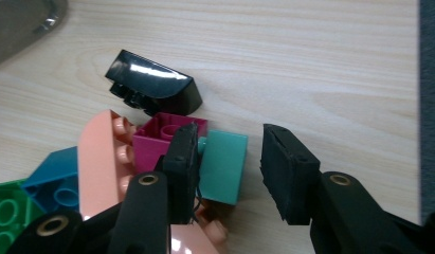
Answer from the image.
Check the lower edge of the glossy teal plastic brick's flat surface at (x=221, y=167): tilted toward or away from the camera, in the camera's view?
Toward
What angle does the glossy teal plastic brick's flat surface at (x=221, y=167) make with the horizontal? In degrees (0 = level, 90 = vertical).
5 degrees
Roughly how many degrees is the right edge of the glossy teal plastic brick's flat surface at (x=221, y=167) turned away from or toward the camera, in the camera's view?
Toward by 7 degrees
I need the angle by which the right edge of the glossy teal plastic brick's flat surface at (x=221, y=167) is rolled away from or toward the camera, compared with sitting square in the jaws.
Toward by 10 degrees
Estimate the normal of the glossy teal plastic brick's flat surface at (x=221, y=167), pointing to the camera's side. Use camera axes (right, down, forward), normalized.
(-0.13, -0.36, -0.92)
